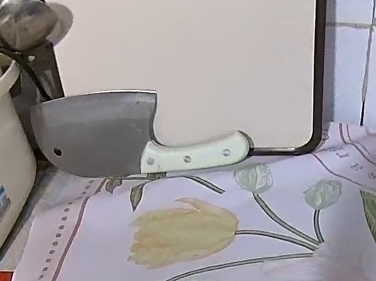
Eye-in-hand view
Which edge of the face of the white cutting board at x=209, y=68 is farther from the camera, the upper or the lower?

lower

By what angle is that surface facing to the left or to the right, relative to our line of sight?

left by 16 deg

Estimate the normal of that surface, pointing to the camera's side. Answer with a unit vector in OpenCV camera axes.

(-0.29, 0.42, -0.86)

